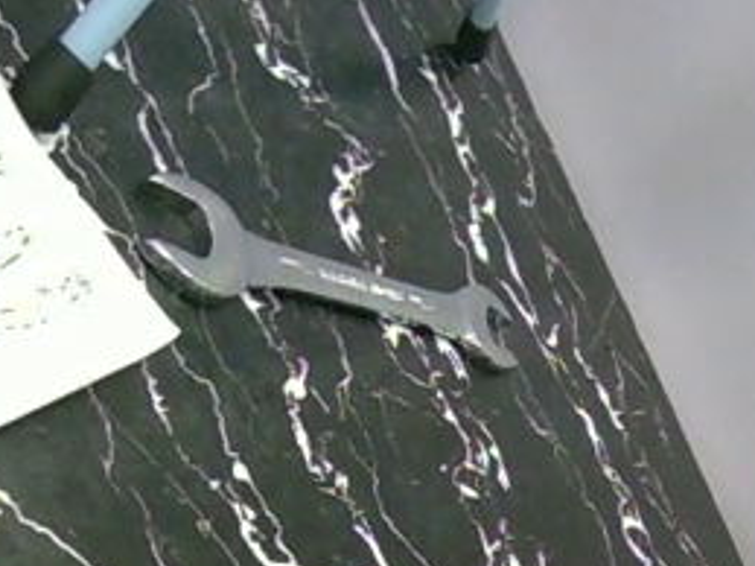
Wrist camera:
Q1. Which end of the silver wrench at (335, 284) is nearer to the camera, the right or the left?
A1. left

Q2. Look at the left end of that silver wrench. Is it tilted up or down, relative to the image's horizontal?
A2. up

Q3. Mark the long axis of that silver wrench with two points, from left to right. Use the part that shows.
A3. (136, 233) and (523, 332)

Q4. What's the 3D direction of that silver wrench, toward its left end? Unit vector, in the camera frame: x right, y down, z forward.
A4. x=-0.62, y=-0.15, z=-0.77

